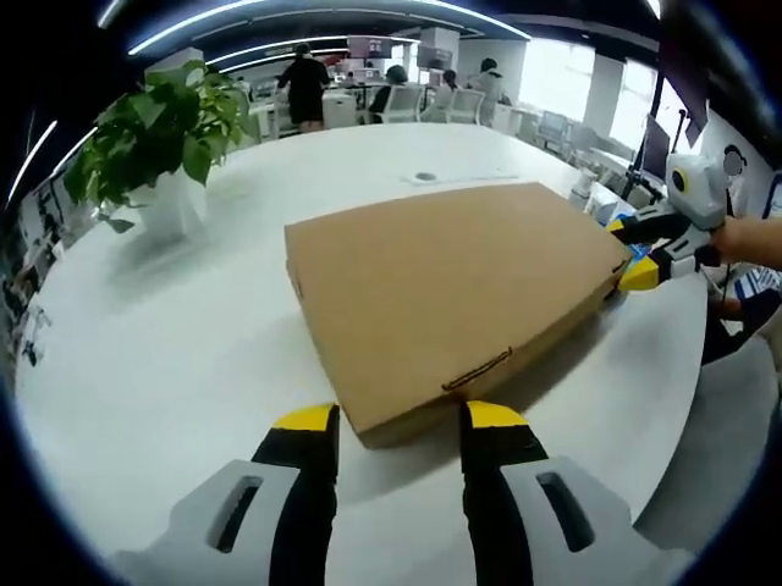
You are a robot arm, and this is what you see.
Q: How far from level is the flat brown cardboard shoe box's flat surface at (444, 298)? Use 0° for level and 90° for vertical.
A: 1°
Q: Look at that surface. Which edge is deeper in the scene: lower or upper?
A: The upper edge
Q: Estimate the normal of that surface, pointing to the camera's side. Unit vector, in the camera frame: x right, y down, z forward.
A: (0.03, -0.67, -0.75)
